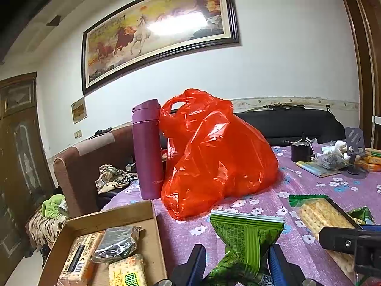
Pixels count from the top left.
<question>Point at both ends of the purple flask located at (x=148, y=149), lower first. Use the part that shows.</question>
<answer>(x=153, y=199) and (x=147, y=99)</answer>
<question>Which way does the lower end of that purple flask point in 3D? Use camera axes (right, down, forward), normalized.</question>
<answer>(0.05, 1.00, 0.02)</answer>
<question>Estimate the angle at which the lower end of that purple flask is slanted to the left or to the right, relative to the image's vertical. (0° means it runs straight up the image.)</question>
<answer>right by 4 degrees</answer>
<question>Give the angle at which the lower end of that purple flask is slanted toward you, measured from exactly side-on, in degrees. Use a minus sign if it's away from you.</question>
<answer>-2</answer>
